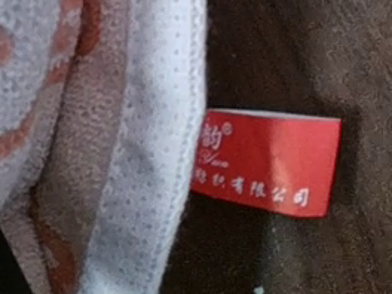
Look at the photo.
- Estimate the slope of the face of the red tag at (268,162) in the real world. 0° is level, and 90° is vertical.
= 2°
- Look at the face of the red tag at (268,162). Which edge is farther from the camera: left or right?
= The left edge
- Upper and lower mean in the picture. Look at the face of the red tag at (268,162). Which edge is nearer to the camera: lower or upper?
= The upper edge
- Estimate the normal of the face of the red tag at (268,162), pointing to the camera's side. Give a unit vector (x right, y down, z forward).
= [-0.40, 0.18, -0.90]
